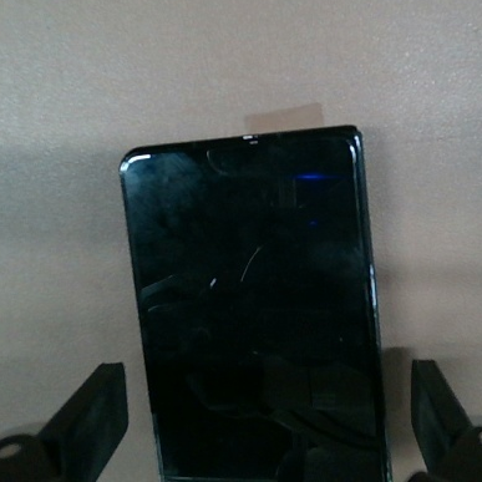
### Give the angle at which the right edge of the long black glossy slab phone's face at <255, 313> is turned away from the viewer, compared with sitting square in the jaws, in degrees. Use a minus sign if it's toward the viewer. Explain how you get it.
Normal (right, down, forward): (-0.20, 0.20, -0.96)
Line between the fingertips: (0.99, -0.01, -0.13)
Result: -4

